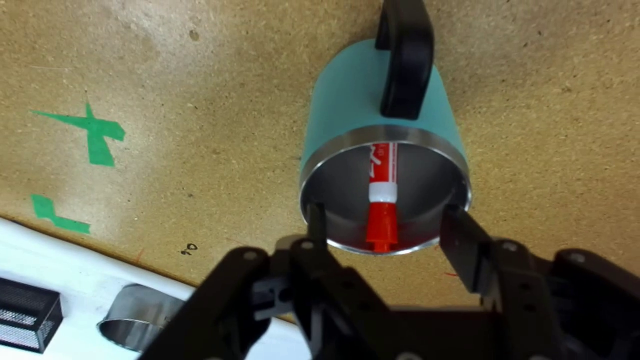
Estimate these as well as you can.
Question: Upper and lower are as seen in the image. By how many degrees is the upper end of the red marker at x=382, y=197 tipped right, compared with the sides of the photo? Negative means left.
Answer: 1

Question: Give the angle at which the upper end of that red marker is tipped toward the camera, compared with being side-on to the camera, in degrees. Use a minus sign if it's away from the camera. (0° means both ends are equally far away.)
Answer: -7

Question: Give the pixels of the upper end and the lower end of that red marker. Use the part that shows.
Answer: x=383, y=143 and x=381, y=252

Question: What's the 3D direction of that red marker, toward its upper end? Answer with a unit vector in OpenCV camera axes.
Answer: [0.04, -0.99, 0.16]

